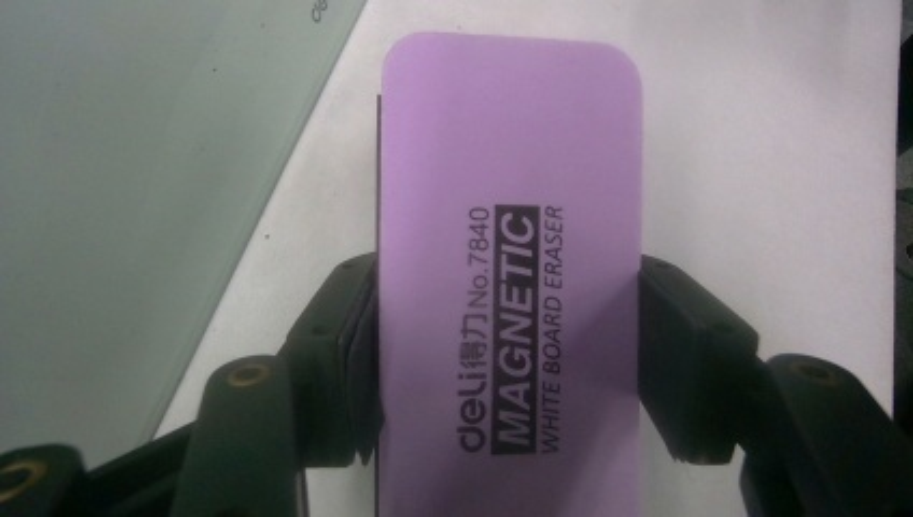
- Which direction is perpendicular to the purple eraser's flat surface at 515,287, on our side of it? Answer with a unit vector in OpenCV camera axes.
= [0.11, -0.01, -0.99]
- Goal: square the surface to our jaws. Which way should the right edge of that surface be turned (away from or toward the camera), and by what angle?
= Turn it toward the camera by 6°
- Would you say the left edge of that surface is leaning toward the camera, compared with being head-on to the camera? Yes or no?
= Yes
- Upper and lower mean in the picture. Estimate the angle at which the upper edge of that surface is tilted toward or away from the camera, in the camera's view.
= Toward by 3°
